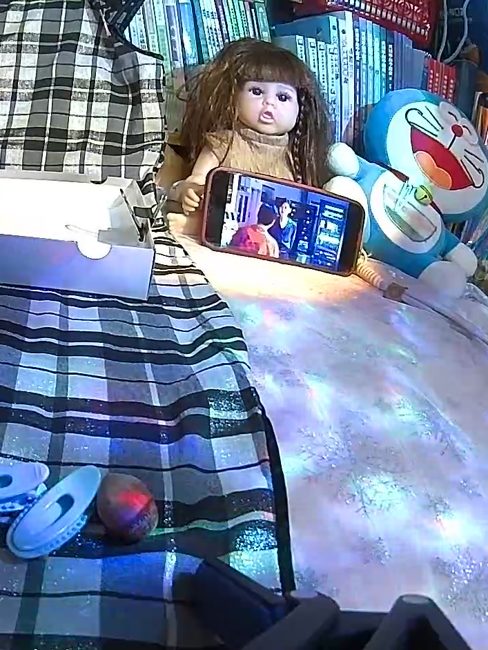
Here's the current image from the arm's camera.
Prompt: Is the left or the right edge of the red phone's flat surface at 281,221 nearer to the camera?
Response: Left

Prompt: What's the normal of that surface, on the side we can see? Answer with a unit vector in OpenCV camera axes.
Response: [0.29, 0.27, -0.92]

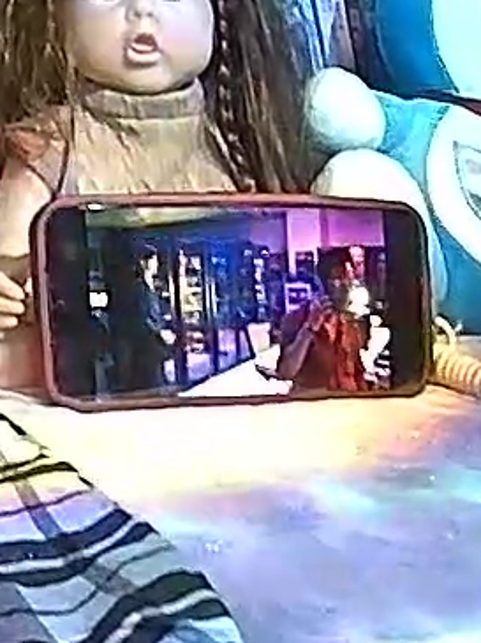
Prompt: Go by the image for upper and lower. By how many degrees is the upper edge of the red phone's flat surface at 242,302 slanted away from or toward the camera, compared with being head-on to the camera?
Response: 2 deg away

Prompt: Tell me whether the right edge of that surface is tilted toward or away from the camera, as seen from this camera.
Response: Away

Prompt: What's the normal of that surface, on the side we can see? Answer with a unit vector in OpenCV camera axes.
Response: [0.40, -0.01, -0.92]

